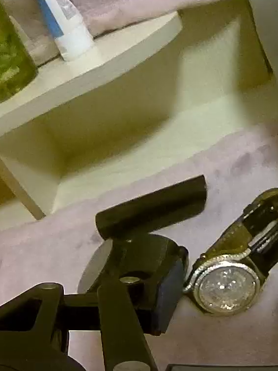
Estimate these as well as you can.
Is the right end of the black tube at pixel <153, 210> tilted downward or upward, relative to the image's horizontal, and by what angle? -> up by 20°
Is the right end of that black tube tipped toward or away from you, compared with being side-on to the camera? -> toward
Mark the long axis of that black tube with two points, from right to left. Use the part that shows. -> <209, 190> and <97, 231>
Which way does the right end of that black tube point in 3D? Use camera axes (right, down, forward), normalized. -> [0.88, -0.34, -0.32]
